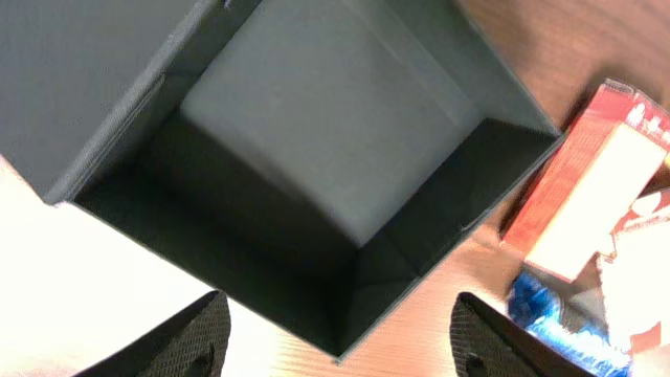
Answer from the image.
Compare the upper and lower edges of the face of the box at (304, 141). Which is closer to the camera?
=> the upper edge
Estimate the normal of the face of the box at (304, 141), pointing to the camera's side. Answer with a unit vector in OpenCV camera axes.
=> x=0.16, y=0.33, z=-0.93
